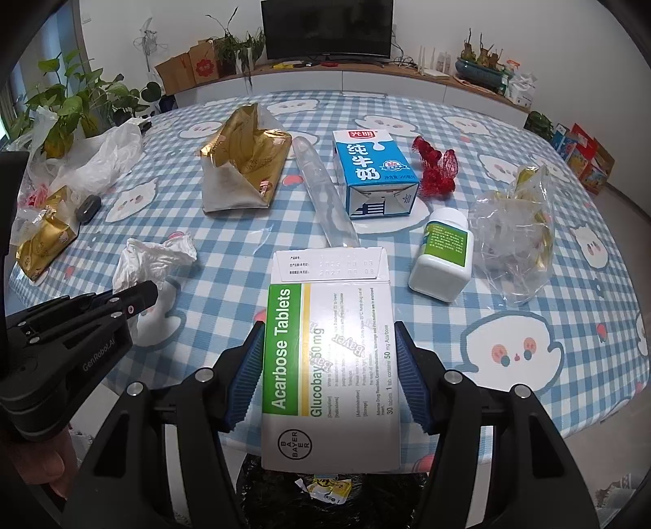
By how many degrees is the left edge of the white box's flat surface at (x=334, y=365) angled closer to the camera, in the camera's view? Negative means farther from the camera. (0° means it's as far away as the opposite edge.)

0

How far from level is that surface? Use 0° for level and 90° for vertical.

5°

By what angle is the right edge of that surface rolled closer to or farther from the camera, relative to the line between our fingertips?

1° closer to the camera

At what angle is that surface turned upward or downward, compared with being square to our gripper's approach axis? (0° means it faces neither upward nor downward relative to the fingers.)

44° upward

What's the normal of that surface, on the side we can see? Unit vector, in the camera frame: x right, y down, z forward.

(-0.03, -0.48, -0.87)

